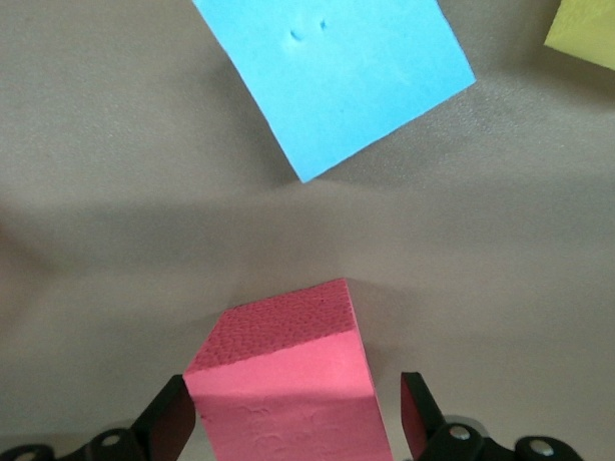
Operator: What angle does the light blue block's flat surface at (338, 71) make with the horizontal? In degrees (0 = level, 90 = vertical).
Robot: 1 degree
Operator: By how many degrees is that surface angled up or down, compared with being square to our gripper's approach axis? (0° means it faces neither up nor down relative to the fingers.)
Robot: Down by 4 degrees
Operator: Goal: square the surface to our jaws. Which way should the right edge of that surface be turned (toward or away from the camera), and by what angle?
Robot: 0 degrees
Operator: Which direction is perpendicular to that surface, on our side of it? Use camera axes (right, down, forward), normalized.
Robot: [-0.03, 0.16, -0.99]
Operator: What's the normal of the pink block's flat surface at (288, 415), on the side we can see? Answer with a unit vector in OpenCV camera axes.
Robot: [-0.06, 0.14, -0.99]
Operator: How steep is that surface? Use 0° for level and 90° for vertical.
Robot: 3 degrees
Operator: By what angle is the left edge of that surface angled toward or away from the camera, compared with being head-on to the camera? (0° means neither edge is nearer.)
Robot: Away from the camera by 7 degrees
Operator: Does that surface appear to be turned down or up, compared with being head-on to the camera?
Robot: Down
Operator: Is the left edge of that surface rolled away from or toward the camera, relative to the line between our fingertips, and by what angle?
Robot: Away from the camera by 2 degrees
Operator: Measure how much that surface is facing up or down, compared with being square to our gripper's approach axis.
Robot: Down by 3 degrees
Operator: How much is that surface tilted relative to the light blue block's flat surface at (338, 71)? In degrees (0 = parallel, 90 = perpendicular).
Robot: 2 degrees
